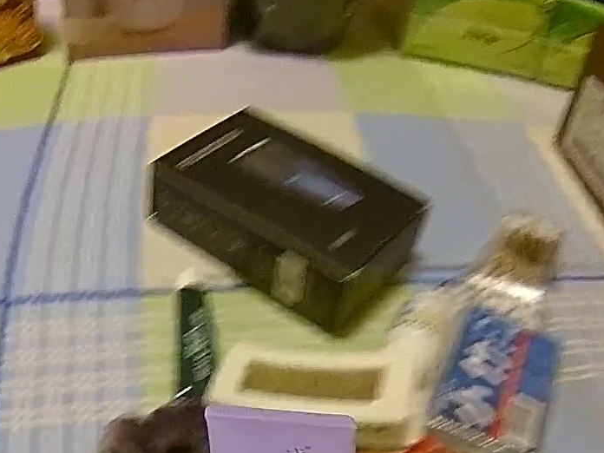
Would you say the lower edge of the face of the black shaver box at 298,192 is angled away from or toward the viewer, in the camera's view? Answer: toward the viewer
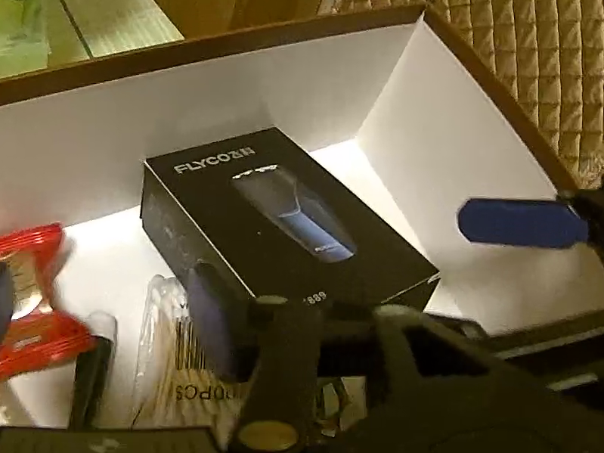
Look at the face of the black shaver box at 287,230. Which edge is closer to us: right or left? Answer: the left edge
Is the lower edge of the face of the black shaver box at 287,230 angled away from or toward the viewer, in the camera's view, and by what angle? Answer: toward the viewer by 48°
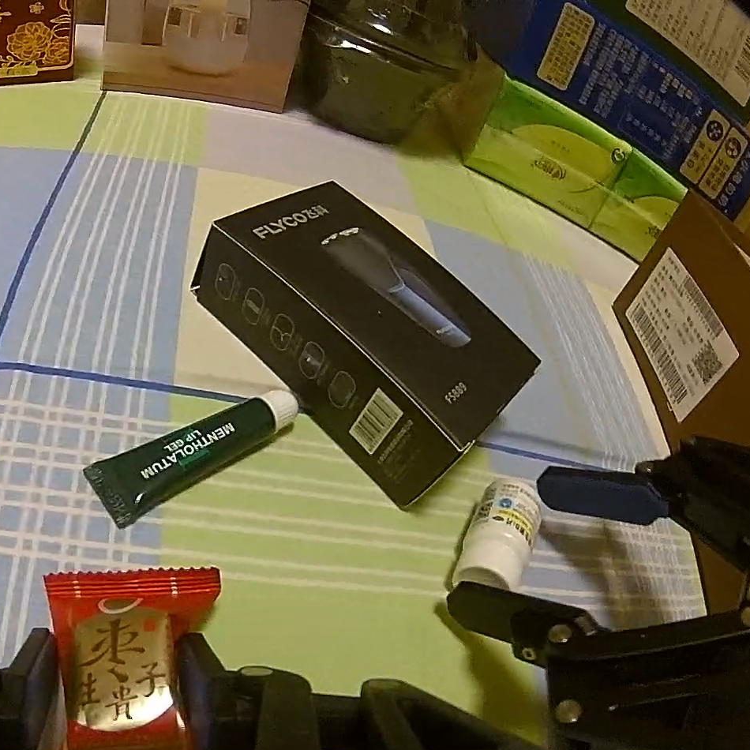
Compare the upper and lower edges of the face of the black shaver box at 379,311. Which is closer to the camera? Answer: the lower edge
